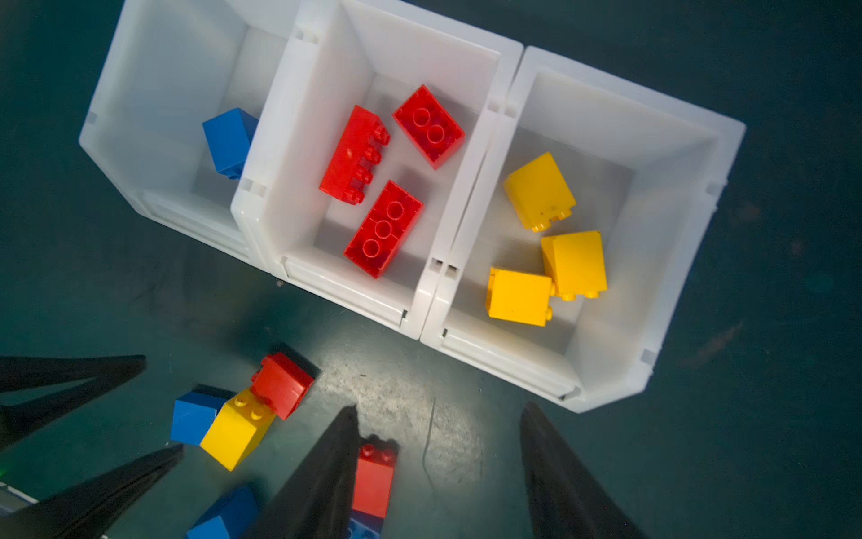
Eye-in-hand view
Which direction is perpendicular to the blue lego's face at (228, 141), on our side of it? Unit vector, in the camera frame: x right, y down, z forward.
[-0.11, 0.04, -0.99]
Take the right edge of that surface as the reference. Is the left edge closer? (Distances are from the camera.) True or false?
false
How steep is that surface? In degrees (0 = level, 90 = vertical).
2°
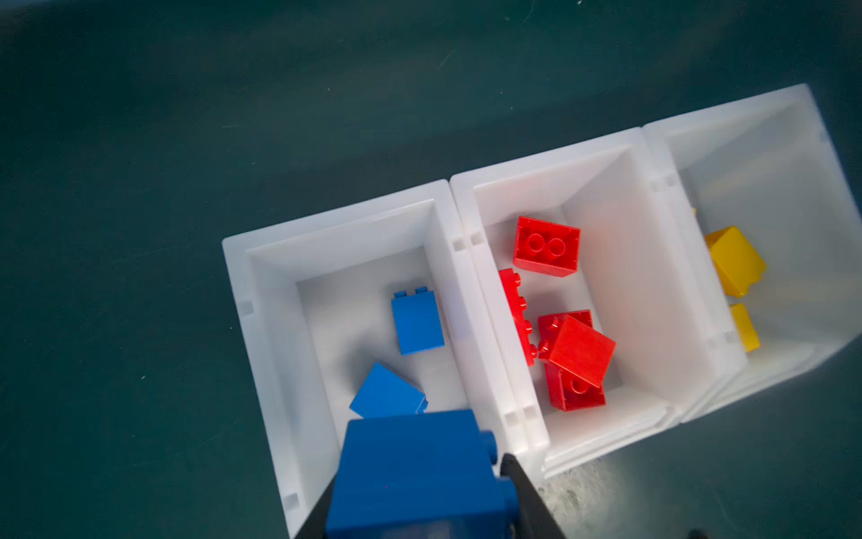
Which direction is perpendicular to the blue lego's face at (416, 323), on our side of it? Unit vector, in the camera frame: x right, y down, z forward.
[0.12, -0.18, -0.98]
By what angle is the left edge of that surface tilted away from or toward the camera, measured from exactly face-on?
toward the camera by 4°
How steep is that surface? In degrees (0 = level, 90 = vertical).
1°
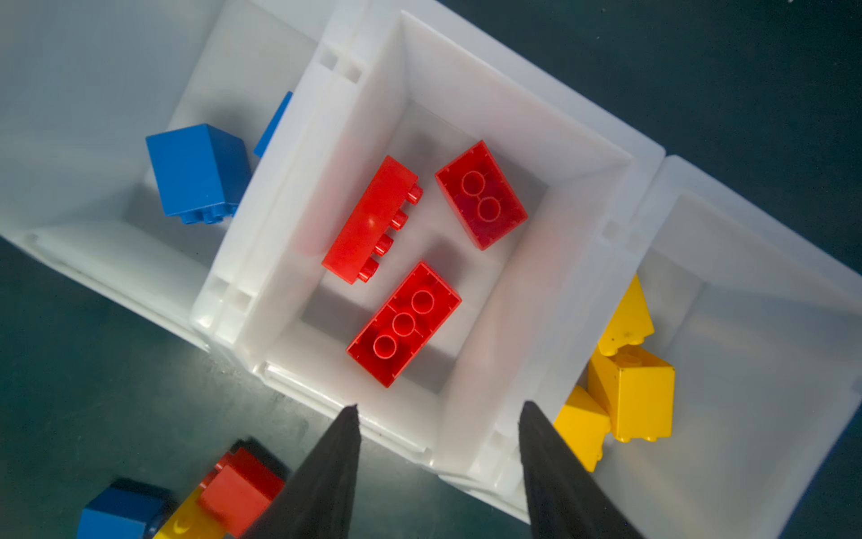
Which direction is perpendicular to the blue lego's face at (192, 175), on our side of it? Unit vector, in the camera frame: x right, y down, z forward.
[-0.01, 0.10, -0.99]
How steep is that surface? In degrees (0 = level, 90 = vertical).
3°
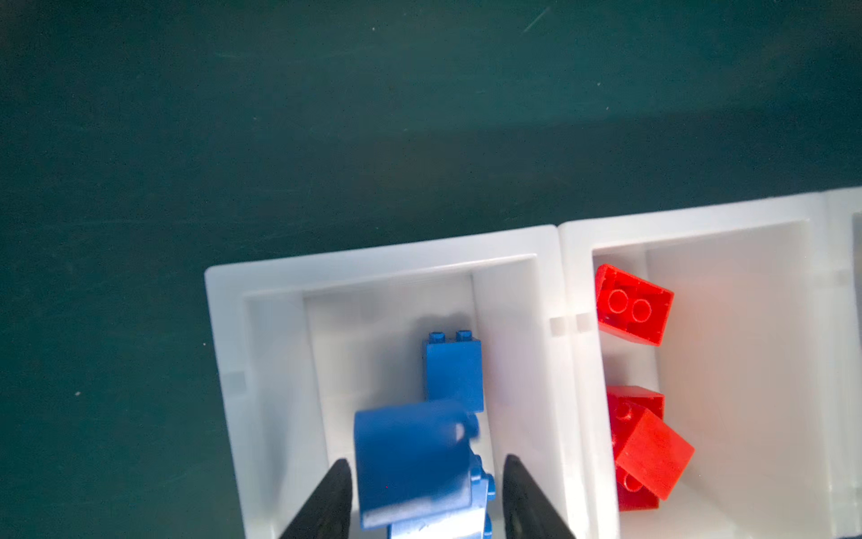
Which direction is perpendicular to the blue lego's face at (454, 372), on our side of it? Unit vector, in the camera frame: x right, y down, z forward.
[0.15, -0.05, -0.99]
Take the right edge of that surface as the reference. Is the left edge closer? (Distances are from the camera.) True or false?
true
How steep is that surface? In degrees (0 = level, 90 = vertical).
1°
